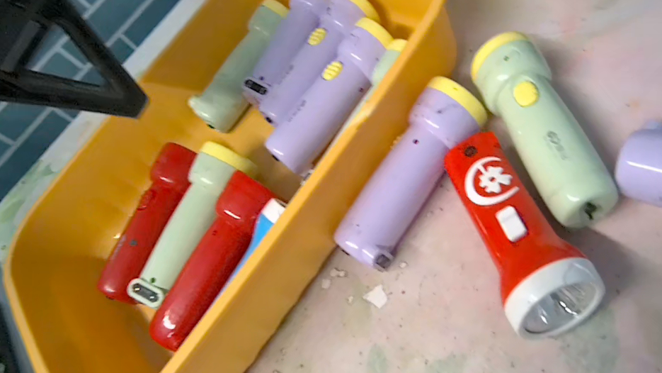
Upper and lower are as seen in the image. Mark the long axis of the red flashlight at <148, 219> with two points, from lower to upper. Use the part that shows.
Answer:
<108, 297> and <185, 147>
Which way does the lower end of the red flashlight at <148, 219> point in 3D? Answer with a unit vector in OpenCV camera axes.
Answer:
[-0.41, 0.89, -0.17]
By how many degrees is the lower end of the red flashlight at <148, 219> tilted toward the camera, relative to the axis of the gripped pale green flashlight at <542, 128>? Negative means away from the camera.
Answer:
-36
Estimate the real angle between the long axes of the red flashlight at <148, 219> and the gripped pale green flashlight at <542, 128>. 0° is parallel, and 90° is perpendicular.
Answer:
44 degrees.
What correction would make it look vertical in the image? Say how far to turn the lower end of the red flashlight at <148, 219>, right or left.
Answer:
Turn it 27 degrees right.
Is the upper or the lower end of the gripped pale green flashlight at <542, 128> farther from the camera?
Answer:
The upper end.
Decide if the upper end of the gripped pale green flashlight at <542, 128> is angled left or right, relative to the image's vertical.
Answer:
Left.
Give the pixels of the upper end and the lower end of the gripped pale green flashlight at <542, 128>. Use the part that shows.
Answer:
<490, 38> and <594, 220>
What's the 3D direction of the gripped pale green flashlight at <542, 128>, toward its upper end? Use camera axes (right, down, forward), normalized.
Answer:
[-0.21, -0.79, 0.57]
